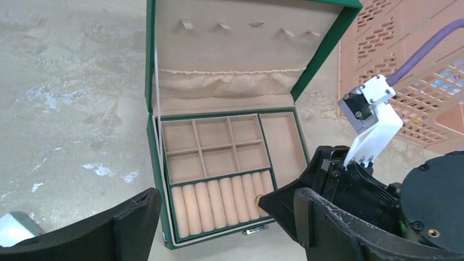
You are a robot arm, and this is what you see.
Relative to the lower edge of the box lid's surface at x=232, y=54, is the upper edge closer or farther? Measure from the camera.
closer
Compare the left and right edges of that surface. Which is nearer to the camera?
left
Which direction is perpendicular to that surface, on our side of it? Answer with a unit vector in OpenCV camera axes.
[0.32, 0.80, -0.51]
